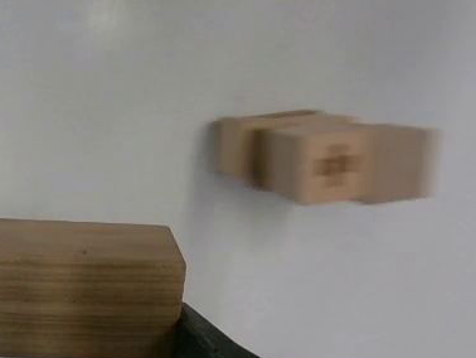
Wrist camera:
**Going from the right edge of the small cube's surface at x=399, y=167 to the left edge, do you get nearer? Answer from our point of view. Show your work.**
Normal (right, down, forward): (0.37, 0.22, -0.90)
Result: yes

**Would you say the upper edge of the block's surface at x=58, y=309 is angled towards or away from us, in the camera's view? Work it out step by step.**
Normal (right, down, forward): (0.26, 0.27, -0.92)
Result: towards us

